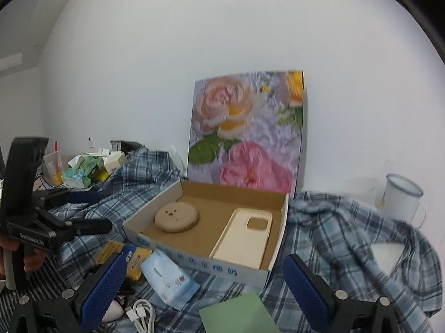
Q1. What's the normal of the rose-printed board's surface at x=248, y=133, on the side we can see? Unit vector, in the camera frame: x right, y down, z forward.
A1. x=-0.52, y=0.00, z=-0.86

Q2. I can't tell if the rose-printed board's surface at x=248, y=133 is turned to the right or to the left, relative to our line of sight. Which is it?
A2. left

